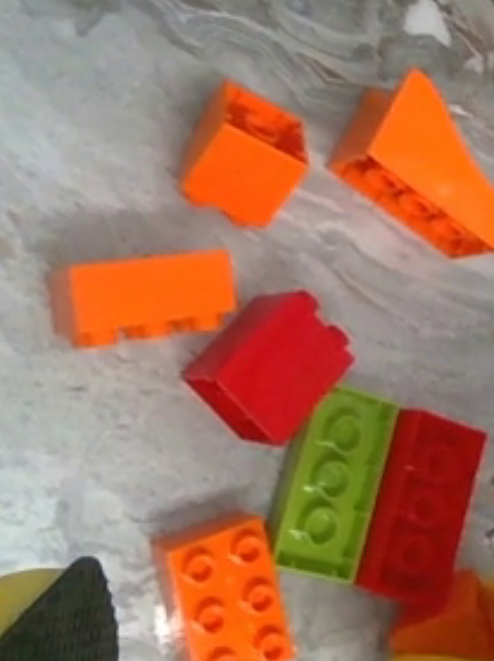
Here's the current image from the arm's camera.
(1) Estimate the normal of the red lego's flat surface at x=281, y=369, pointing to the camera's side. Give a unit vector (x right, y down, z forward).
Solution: (0.38, -0.03, -0.92)
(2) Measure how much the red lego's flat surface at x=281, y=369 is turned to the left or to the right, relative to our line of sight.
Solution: 25 degrees right.
